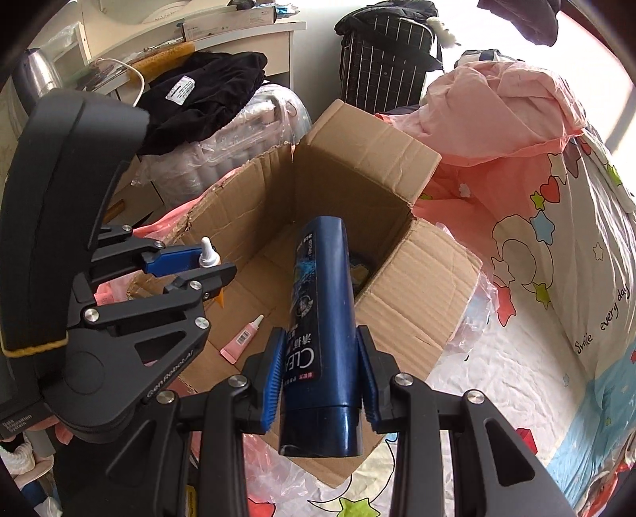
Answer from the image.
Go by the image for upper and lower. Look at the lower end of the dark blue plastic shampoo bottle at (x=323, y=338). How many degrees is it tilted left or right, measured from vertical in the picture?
1° right.

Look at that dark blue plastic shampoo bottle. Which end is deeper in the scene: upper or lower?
Upper.

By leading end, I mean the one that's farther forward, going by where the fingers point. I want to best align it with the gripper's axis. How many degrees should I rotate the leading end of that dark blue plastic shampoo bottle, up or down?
Turn it 33° down.

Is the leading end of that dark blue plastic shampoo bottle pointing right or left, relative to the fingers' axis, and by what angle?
0°.

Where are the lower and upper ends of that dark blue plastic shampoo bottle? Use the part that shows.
(x=324, y=458) and (x=321, y=216)

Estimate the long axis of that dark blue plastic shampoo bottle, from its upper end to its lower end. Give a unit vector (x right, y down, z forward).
(0.00, 0.70, -0.71)

